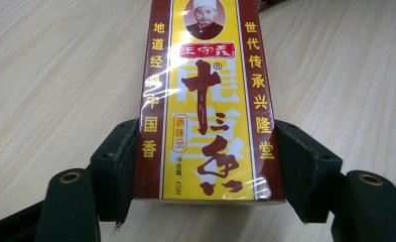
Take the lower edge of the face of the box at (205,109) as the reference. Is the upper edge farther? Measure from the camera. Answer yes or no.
Yes
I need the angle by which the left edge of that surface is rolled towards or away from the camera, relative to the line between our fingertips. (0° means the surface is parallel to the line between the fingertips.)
2 degrees away from the camera
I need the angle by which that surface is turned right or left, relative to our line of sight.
3 degrees right
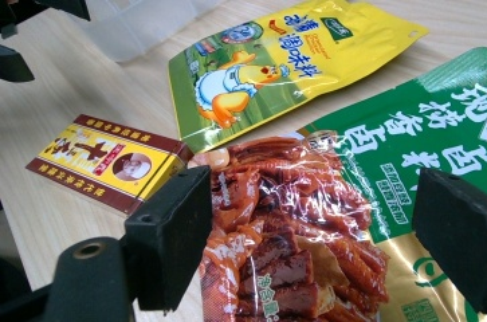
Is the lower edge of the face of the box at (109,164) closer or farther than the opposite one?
Closer
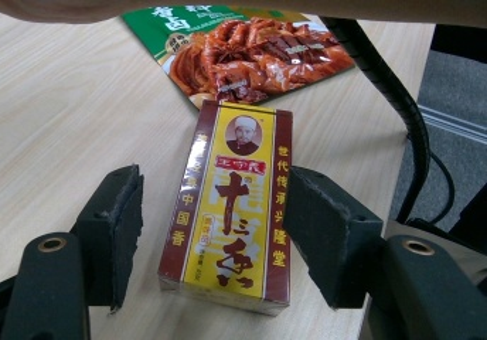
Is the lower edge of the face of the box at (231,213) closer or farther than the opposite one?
Closer
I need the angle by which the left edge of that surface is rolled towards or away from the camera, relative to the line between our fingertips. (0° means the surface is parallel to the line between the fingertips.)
0 degrees
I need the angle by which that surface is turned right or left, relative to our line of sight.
8 degrees right
